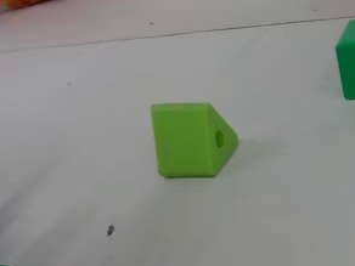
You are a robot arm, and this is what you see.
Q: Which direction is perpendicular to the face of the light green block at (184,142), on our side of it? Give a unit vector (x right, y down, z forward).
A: [-0.52, 0.05, -0.85]
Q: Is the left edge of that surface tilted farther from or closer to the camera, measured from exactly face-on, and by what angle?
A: 31 degrees farther
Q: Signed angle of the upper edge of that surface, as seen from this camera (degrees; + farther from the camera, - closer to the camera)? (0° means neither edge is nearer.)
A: -4
